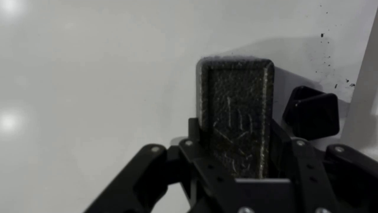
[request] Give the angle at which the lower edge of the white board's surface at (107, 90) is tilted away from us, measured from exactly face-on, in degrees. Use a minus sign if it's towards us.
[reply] 7
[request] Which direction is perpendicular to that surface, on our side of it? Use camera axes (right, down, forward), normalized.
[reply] x=0.06, y=0.19, z=-0.98
